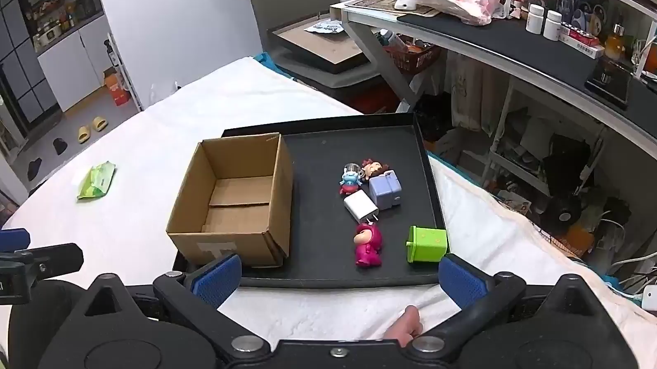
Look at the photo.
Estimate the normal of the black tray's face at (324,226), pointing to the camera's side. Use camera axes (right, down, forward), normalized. (-0.12, -0.65, -0.75)
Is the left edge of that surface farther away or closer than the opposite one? farther away
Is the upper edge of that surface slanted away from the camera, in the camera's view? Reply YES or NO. YES
